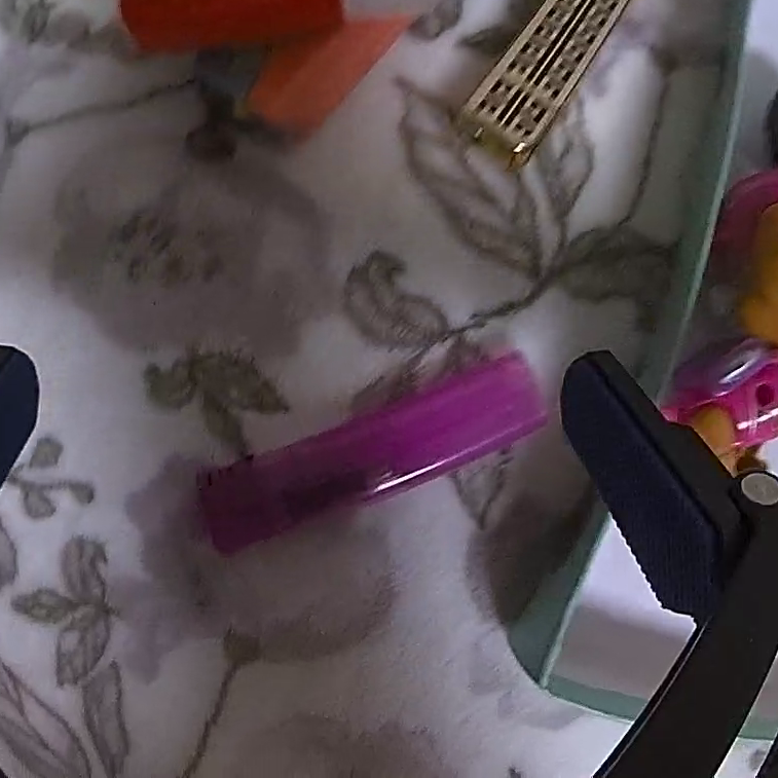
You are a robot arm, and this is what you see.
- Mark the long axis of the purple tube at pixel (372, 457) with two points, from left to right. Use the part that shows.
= (202, 518) and (536, 381)
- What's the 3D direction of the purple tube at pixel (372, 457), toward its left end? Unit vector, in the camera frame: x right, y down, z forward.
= x=-0.92, y=0.40, z=-0.05
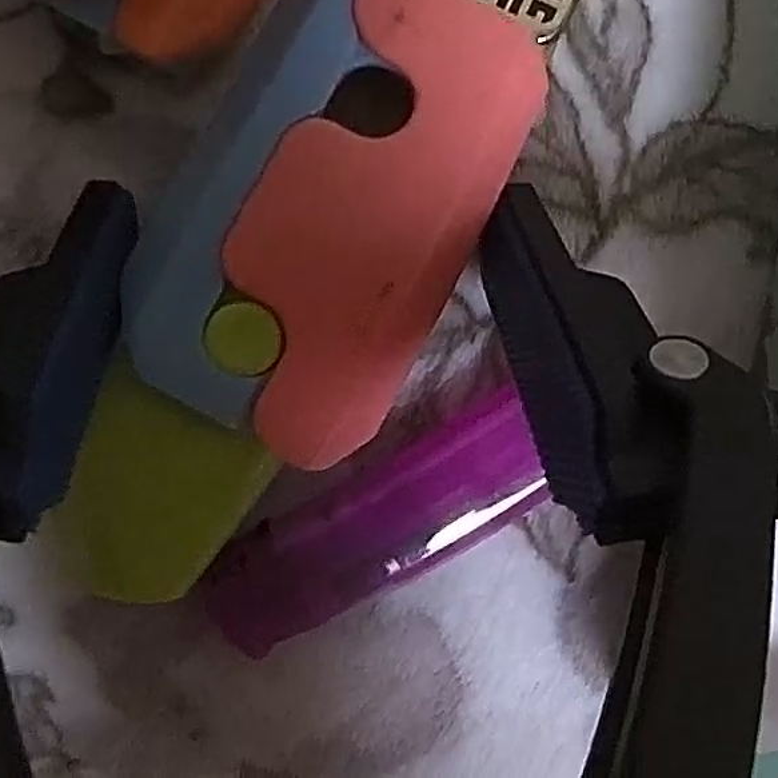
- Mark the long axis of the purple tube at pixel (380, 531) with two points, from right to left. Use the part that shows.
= (546, 434) and (205, 612)
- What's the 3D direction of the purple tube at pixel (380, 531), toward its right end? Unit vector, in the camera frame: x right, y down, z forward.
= x=0.86, y=-0.51, z=-0.02
